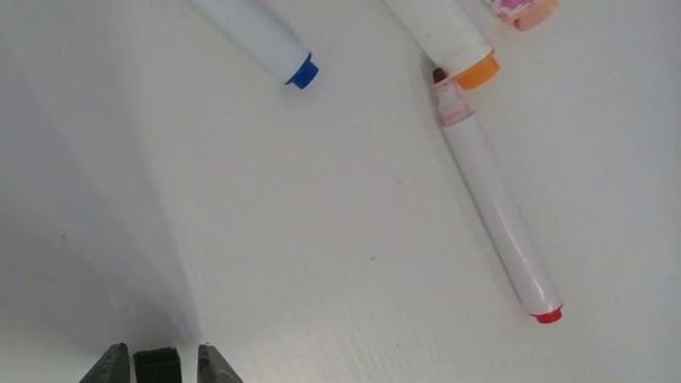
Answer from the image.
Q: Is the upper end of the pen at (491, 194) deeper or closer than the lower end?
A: closer
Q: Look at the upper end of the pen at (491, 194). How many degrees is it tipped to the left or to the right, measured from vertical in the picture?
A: 24 degrees to the left
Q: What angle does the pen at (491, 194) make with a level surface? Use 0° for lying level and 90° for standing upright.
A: 0 degrees
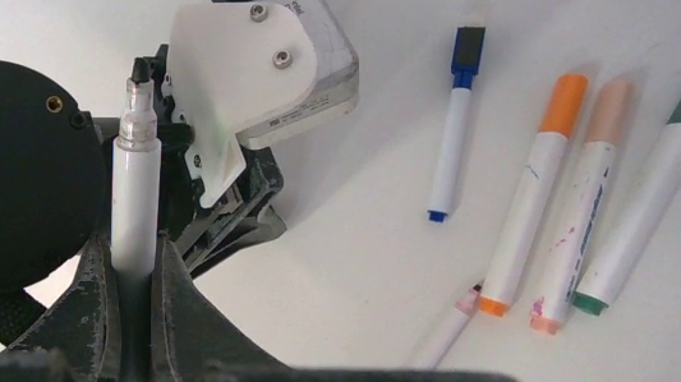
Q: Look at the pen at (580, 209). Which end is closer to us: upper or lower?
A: the lower end
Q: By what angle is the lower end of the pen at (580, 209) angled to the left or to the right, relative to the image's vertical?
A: 17 degrees to the left
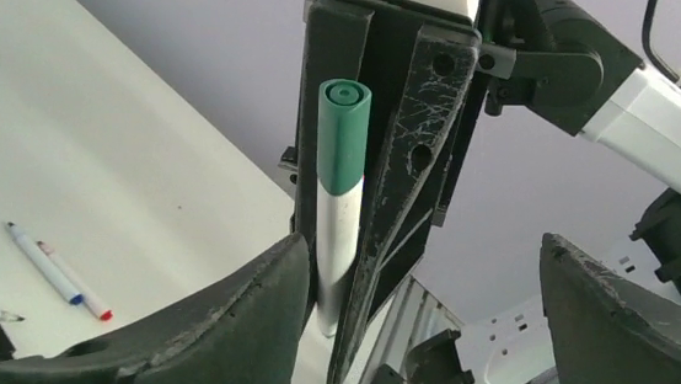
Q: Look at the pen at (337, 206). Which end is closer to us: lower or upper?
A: the upper end
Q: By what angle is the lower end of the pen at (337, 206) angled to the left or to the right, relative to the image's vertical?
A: 3 degrees to the left
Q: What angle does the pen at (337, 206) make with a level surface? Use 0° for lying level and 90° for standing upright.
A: 54 degrees
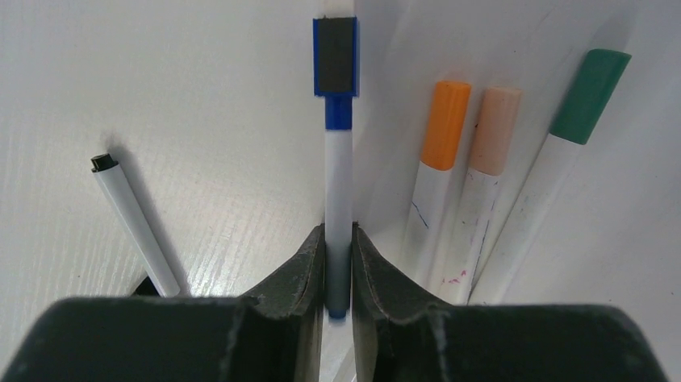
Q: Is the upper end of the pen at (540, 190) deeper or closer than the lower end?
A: closer
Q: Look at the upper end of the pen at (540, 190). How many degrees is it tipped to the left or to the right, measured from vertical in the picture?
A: 27 degrees to the right
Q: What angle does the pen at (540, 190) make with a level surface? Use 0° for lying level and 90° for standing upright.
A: 1 degree
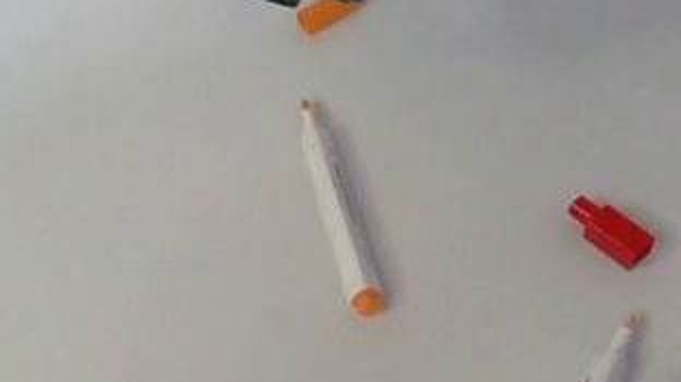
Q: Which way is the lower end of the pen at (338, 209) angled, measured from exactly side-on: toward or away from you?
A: toward me
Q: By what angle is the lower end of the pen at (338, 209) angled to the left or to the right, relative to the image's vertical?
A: 18 degrees to the right
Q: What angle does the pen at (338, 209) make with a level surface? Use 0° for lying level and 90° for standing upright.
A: 1 degree
